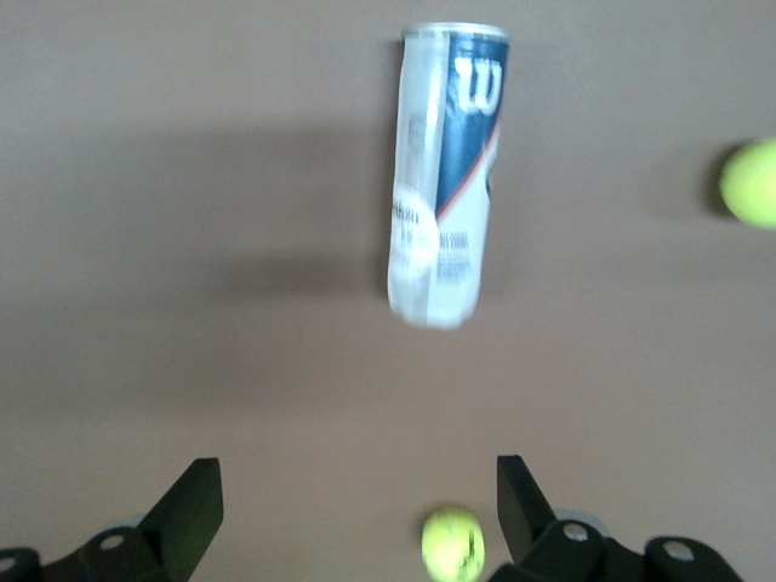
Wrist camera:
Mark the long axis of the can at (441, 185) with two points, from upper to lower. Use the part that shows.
(456, 22) and (428, 327)

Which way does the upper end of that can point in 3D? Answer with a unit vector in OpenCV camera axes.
[0.06, -0.94, -0.34]

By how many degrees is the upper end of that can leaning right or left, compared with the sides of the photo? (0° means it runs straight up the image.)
Right by 5 deg

